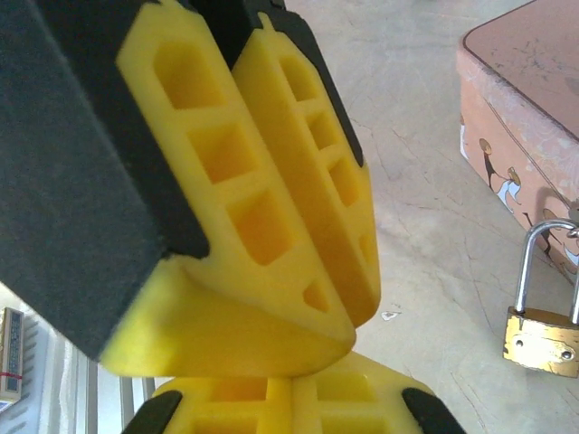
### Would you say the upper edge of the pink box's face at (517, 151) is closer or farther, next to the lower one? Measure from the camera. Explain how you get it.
Normal (right, down, forward): (-0.90, 0.40, 0.17)
Result: Closer.

